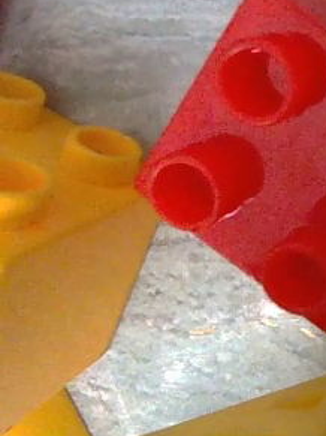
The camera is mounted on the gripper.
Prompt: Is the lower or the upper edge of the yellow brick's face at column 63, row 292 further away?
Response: Lower.

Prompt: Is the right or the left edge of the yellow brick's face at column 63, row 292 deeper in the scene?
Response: Right.

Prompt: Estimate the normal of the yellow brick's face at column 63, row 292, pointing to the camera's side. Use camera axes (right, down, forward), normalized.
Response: [0.79, 0.50, -0.36]

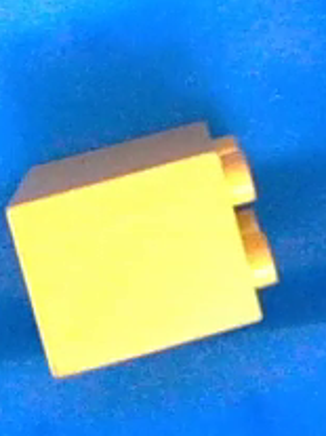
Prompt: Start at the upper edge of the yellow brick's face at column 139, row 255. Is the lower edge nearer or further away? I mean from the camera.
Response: Further away.

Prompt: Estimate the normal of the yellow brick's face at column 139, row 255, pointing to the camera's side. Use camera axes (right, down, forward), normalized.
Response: [0.00, 0.22, -0.98]

